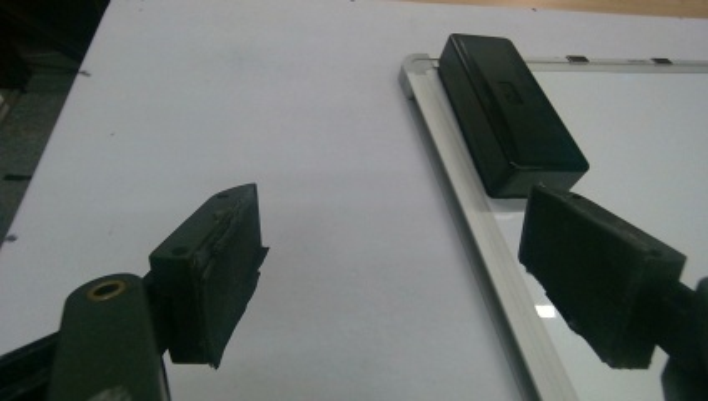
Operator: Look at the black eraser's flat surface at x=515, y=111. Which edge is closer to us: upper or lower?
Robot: lower
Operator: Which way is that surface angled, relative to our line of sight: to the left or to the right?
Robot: right
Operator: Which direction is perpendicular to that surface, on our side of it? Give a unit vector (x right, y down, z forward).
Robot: (0.10, -0.57, -0.82)
